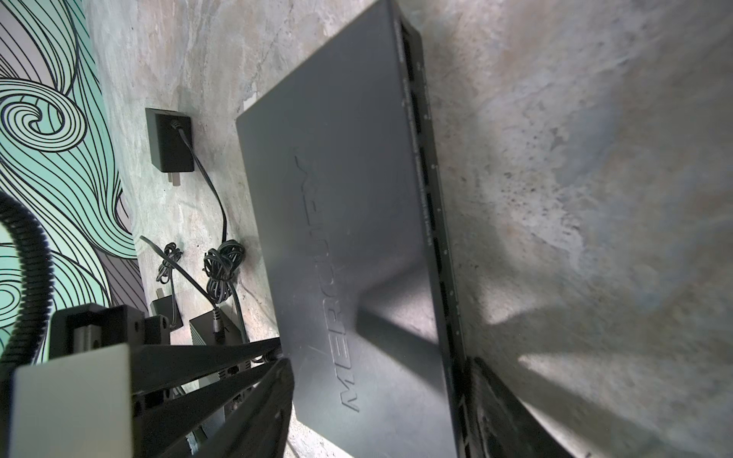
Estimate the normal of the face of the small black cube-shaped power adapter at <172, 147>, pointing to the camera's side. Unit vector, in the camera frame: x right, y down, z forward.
(0.64, 0.38, -0.67)
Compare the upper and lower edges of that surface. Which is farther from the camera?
The lower edge
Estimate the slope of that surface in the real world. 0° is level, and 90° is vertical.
81 degrees
